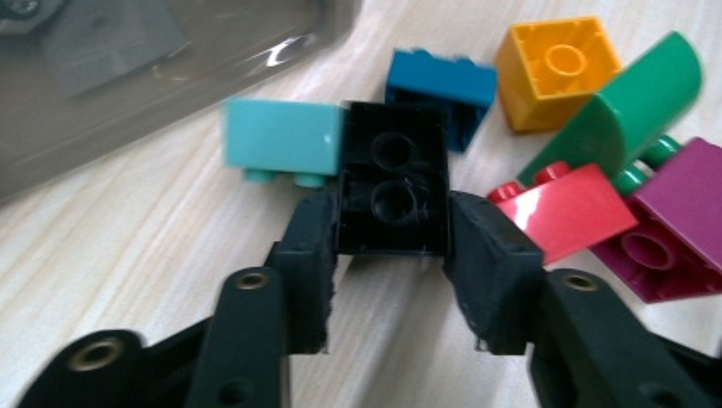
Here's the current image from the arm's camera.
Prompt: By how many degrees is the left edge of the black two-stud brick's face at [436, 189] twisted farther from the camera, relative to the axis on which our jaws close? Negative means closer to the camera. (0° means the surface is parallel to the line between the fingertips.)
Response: -1

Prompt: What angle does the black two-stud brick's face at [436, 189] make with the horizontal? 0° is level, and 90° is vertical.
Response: 10°

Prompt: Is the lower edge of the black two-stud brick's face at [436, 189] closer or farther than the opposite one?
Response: Closer

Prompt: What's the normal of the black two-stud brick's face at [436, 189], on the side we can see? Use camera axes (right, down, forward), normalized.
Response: (0.01, -0.17, -0.99)

